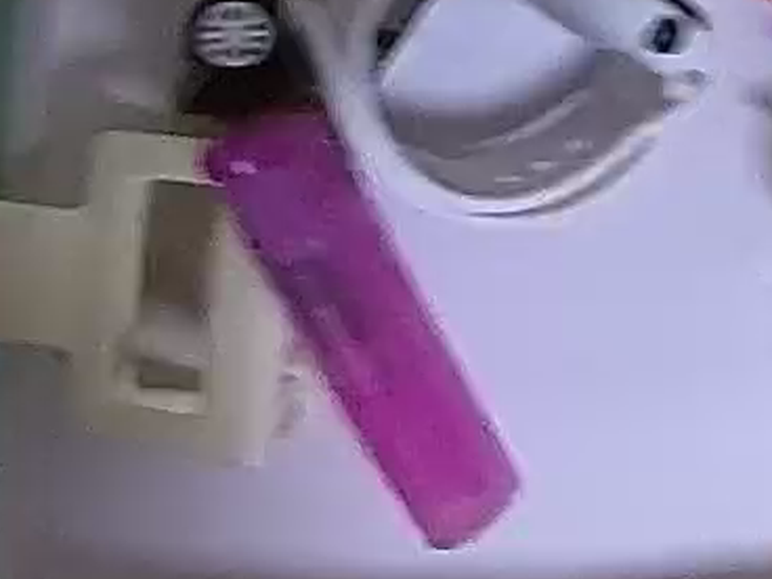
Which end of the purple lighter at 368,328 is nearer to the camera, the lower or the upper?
Upper.
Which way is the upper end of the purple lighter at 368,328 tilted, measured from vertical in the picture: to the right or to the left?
Left.
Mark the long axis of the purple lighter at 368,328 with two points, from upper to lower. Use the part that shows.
257,115 and 484,533
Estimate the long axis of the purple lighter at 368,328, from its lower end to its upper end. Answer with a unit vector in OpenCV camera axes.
x=-0.39, y=-0.79, z=-0.47
